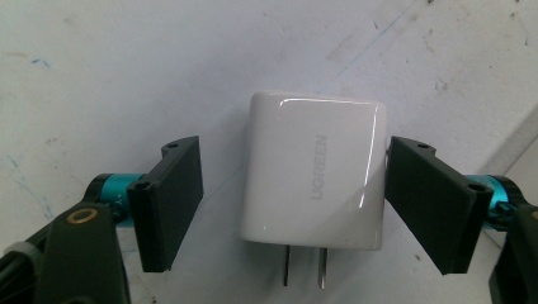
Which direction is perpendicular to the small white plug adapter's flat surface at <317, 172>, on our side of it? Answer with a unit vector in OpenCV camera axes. [0.03, -0.11, -0.99]
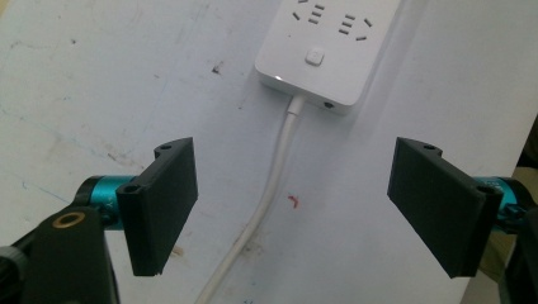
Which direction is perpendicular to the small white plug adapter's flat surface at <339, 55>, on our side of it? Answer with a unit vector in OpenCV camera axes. [-0.11, -0.11, -0.99]
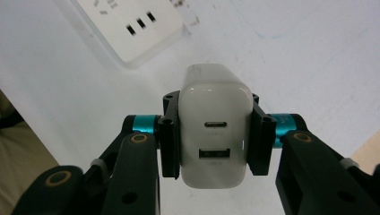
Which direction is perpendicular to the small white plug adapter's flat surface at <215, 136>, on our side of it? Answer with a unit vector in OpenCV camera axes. [0.00, 0.29, -0.96]
